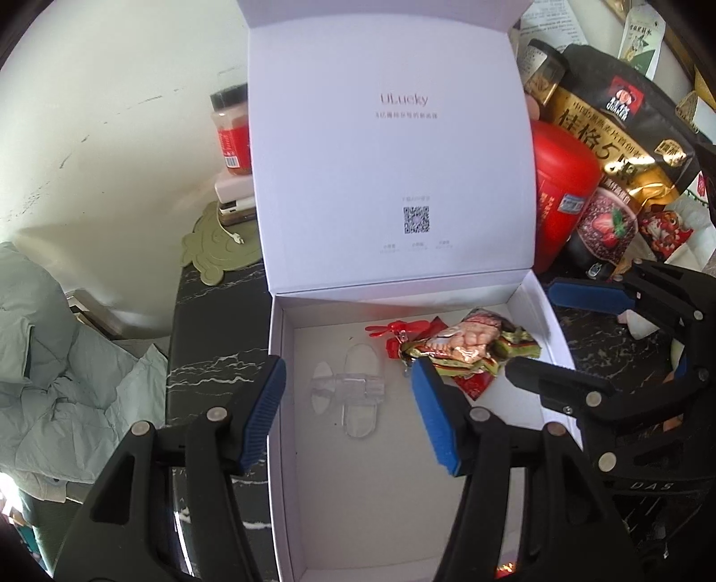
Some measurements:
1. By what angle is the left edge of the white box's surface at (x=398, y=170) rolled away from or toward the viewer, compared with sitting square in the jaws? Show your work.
Normal (right, down, forward): (0.06, 0.33, -0.94)
Line between the fingertips: (1.00, 0.01, 0.04)
Result: toward by 1 deg
